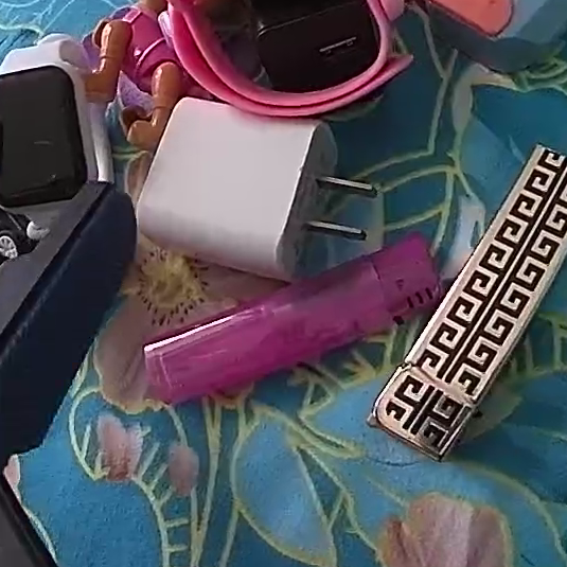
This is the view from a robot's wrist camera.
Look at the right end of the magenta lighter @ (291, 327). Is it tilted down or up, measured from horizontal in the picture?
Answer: up
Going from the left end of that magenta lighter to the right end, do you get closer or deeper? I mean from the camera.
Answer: closer
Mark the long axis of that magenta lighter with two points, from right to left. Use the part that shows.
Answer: (437, 262) and (141, 381)
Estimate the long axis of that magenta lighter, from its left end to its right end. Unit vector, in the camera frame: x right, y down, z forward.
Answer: (0.88, -0.39, -0.26)
